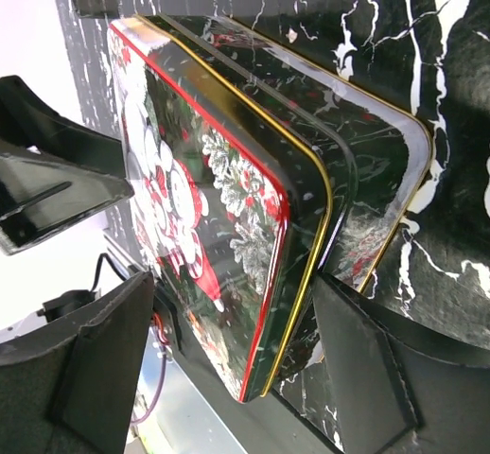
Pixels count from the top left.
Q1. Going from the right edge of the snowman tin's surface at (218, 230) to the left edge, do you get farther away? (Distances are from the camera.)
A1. yes

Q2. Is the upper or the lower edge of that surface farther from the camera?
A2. lower

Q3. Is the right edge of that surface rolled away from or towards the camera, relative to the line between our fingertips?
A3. towards

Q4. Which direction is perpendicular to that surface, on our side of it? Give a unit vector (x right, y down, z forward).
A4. [-0.83, 0.30, -0.47]

